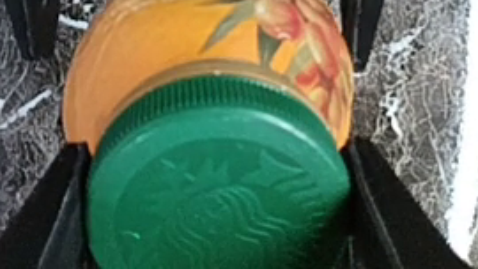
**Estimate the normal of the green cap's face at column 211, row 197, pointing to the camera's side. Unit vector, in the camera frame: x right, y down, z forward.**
(0.09, 0.42, -0.90)

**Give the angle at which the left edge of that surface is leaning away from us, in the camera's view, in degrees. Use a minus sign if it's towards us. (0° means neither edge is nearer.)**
-3

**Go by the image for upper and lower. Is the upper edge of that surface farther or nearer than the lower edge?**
Nearer.

